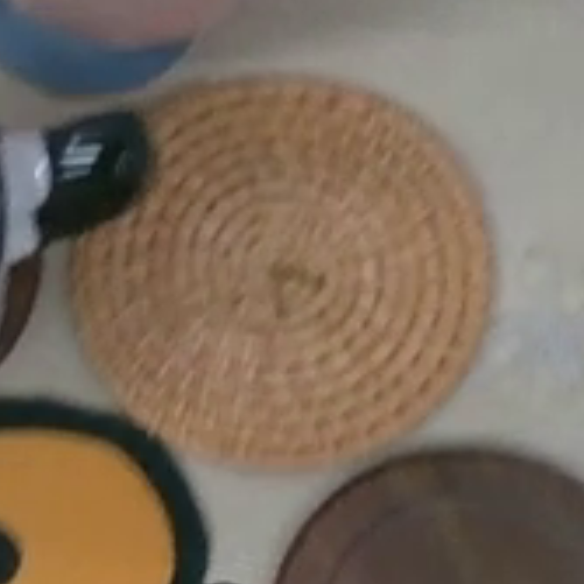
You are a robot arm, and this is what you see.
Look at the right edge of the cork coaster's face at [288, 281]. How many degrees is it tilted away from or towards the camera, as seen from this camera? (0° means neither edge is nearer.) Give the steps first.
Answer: Normal (right, down, forward): x=0.14, y=-0.12, z=-0.98
Result: away from the camera by 8 degrees
